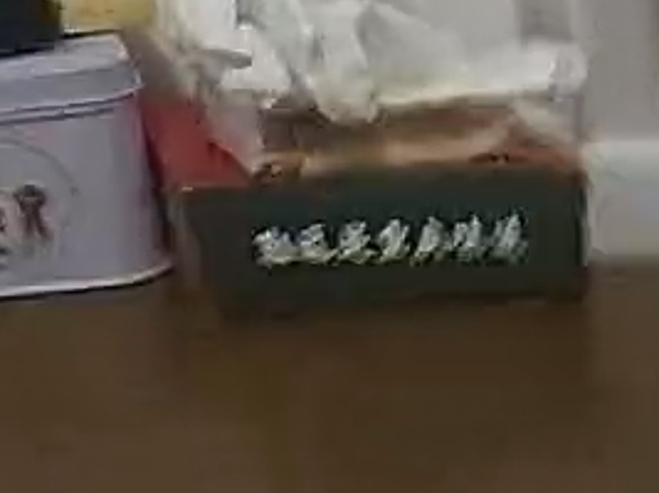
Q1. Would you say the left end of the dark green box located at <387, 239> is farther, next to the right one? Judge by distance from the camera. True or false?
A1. false

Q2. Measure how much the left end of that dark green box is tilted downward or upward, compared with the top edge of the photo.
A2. 3 degrees downward

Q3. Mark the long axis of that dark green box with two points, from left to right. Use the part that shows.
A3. <181, 256> and <592, 231>

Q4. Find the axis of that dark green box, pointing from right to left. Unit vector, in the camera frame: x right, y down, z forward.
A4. (-0.98, 0.13, -0.17)

